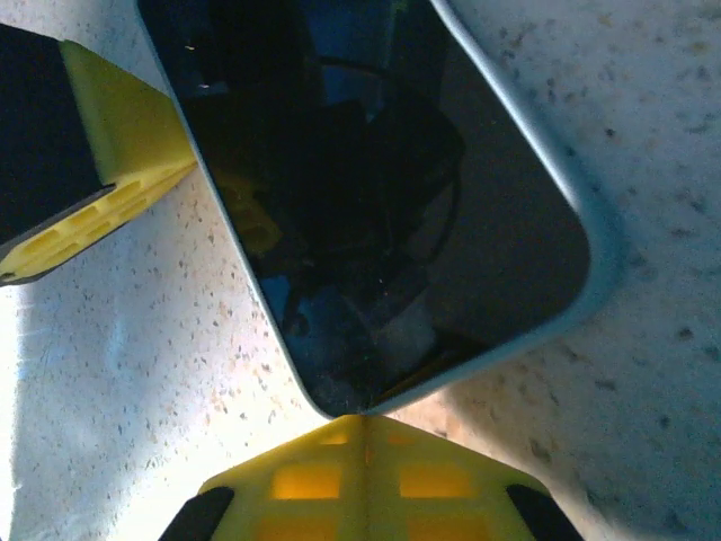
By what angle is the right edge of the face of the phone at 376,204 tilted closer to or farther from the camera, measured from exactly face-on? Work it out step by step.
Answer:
Normal (right, down, forward): (-0.58, 0.10, -0.81)
Result: 34 deg closer to the camera
